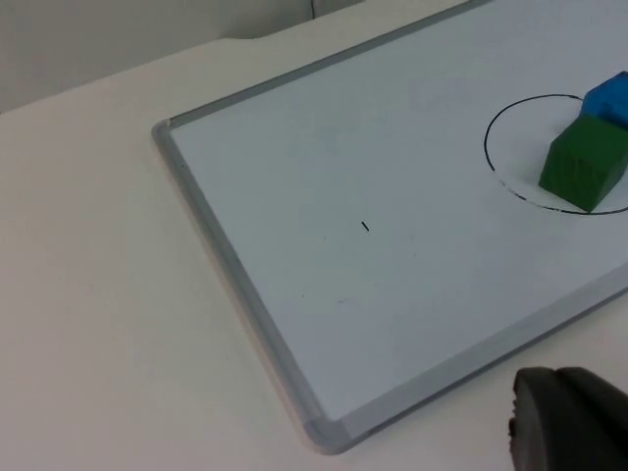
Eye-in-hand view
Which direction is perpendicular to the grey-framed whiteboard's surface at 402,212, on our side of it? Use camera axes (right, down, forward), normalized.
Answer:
x=-0.10, y=-0.65, z=-0.75
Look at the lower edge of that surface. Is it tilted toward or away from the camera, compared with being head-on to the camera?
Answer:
Toward.
